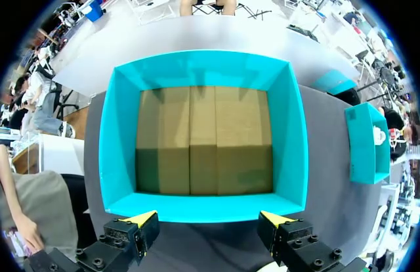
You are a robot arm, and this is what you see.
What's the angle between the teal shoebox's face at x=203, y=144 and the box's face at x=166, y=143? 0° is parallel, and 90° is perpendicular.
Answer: 0 degrees
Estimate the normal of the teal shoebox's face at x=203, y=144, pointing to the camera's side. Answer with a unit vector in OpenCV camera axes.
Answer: x=0.02, y=-0.17, z=-0.99
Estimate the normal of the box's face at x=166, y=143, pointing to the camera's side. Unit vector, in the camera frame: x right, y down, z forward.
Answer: x=0.01, y=-0.17, z=-0.99
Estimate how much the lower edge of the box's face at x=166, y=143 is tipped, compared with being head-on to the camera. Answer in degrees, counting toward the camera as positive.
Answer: 7
